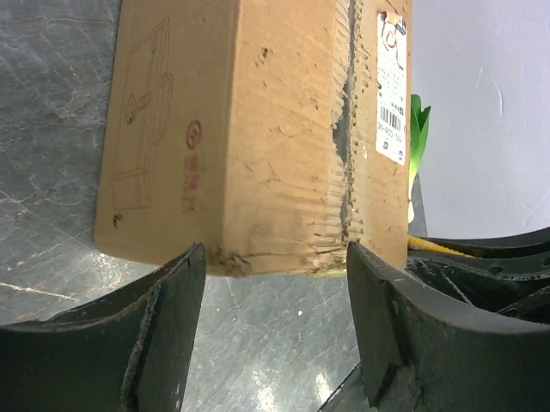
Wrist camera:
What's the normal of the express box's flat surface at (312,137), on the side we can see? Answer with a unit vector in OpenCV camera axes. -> (0.70, -0.04, -0.72)
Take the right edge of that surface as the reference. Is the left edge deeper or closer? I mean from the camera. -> Closer.
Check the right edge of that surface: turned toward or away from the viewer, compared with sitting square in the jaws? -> Away from the viewer.
